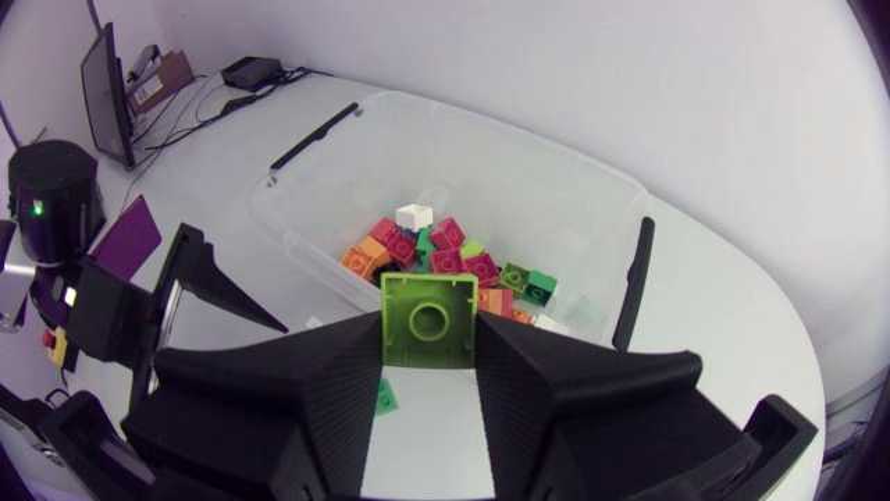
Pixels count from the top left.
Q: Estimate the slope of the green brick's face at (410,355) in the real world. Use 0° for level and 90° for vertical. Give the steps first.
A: Normal (right, down, forward): x=0.03, y=-0.04, z=-1.00
Up: x=-0.01, y=-0.55, z=-0.84
Result: 31 degrees.
